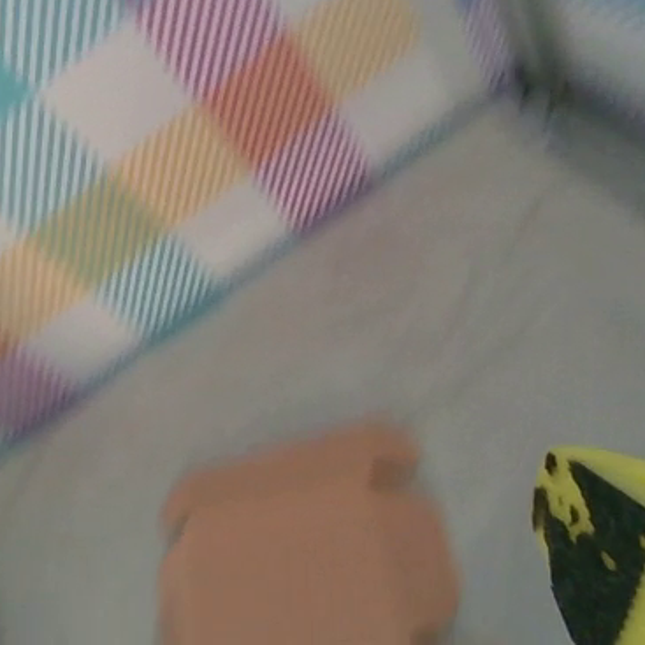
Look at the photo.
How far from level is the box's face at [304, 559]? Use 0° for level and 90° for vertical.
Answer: 2 degrees
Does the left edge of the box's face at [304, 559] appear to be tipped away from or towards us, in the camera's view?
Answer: Away
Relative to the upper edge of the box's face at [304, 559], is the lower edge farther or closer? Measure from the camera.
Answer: Closer
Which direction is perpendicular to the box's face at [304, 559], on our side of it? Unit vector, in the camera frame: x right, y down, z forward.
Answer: [-0.39, -0.45, -0.80]
